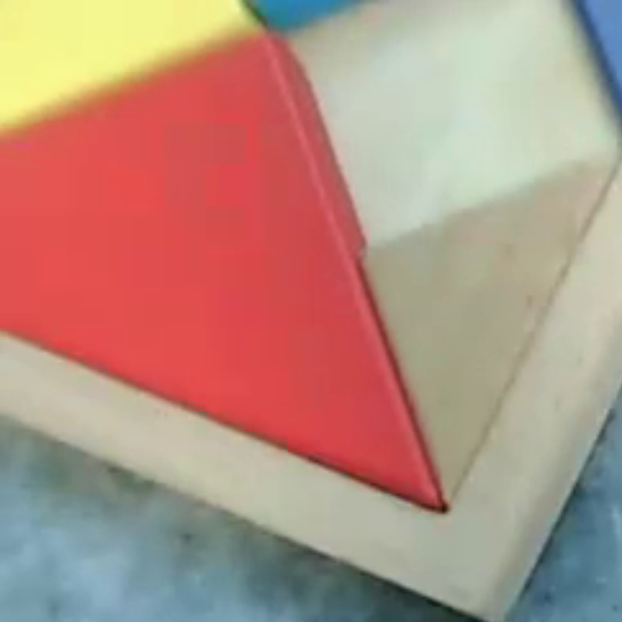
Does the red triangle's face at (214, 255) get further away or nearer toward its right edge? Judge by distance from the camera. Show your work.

Normal (right, down, forward): (-0.41, -0.38, -0.82)
Result: Nearer.

